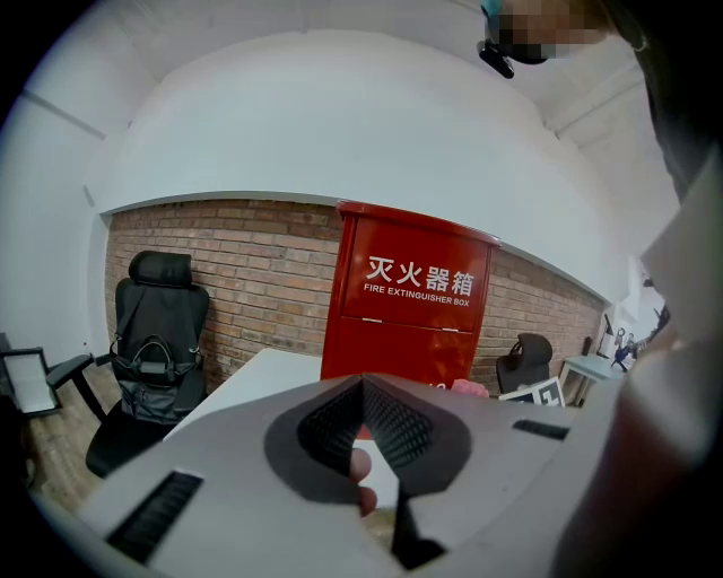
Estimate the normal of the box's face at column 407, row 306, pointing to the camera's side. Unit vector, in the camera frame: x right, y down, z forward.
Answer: (0.02, 0.05, -1.00)
